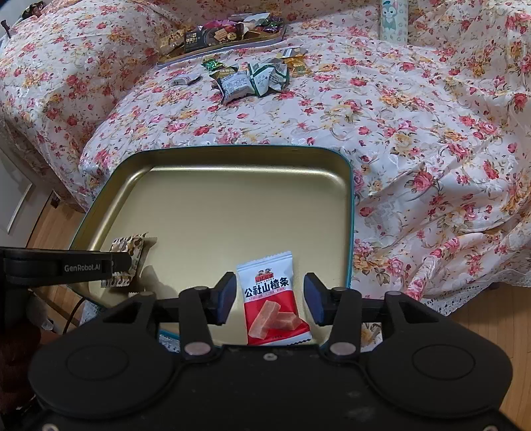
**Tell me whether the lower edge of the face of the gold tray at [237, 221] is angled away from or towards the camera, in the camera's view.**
towards the camera

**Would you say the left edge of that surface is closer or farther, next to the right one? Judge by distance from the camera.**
farther

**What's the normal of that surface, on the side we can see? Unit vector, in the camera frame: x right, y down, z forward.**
[-0.19, -0.52, -0.83]

